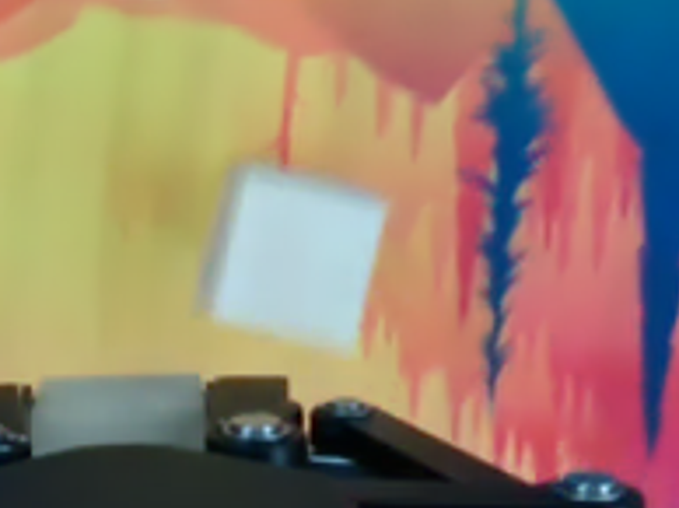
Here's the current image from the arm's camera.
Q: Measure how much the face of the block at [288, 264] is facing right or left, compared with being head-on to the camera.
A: Right by 3 deg.
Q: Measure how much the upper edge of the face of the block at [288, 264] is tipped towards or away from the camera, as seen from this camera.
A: Towards by 9 deg.
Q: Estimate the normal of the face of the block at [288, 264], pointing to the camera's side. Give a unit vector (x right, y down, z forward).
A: (0.08, 0.15, -0.99)
